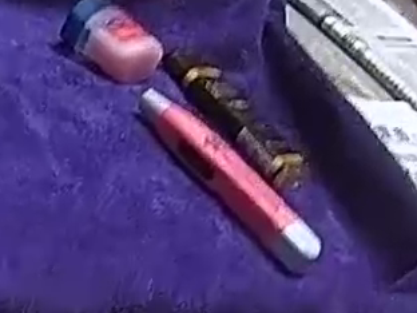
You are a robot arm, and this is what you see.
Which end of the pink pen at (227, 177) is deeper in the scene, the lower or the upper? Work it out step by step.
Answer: Ends: upper (140, 93); lower (309, 264)
Axis, lower to upper (right, down, forward): [-0.69, -0.65, 0.31]
Result: upper
